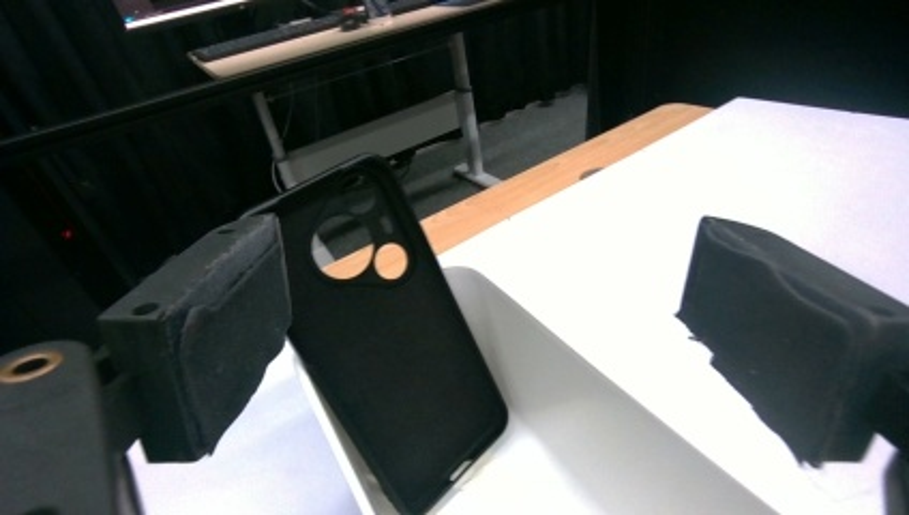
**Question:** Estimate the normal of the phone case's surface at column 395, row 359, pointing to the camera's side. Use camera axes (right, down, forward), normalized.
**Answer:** [0.55, 0.00, -0.84]

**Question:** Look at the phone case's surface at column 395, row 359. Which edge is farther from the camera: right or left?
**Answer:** Right.

